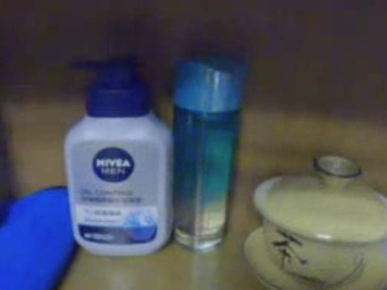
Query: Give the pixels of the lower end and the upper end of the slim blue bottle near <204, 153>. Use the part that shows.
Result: <198, 250> and <212, 57>
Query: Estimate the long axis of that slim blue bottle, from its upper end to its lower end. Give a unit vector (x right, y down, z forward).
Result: x=-0.04, y=0.92, z=0.39
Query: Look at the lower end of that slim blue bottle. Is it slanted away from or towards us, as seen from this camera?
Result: Away from us.
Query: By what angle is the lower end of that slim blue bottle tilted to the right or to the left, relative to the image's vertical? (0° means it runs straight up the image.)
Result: To the left by 4°.
